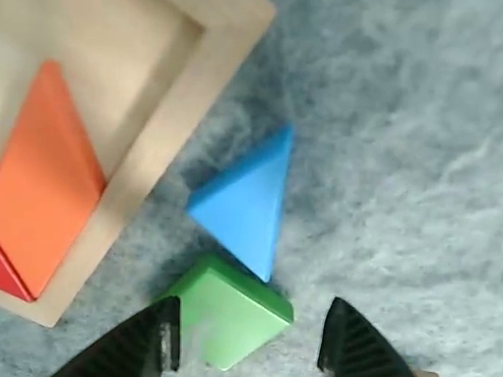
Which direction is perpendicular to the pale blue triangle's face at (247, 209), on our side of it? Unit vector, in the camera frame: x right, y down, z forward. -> (-0.01, 0.58, -0.82)
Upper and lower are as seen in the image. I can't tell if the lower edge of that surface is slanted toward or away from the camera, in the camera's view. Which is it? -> away from the camera
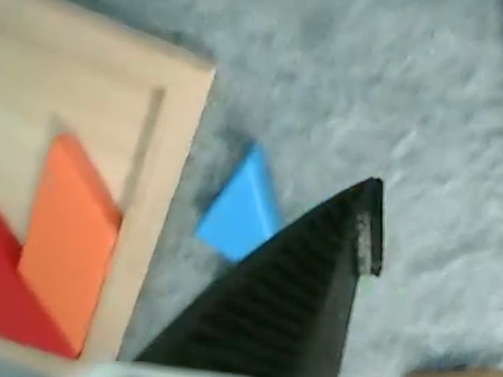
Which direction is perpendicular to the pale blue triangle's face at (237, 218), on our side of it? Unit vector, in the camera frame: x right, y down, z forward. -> (-0.24, 0.48, -0.84)
